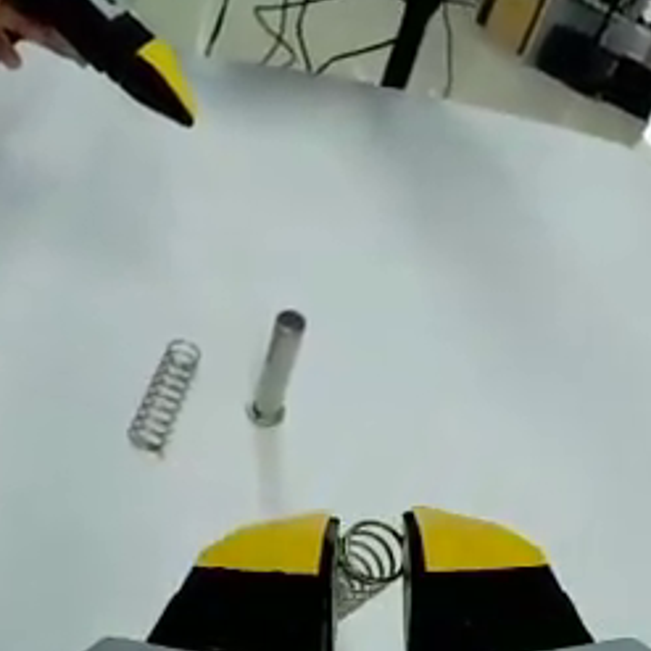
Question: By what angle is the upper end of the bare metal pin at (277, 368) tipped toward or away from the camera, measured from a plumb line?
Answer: Toward by 1°

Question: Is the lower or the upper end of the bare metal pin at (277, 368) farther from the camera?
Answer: Lower

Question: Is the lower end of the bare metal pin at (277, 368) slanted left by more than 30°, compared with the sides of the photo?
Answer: No

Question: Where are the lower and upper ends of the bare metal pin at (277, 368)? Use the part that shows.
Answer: (261, 427) and (294, 310)

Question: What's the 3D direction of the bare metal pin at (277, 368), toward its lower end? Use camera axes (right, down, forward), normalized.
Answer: (-0.24, 0.69, 0.68)

